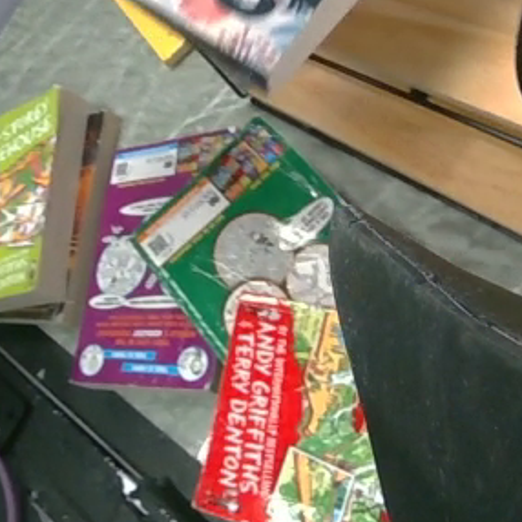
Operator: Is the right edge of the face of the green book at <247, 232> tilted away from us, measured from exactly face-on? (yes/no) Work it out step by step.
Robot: Normal (right, down, forward): (-0.28, -0.21, -0.94)
Result: no
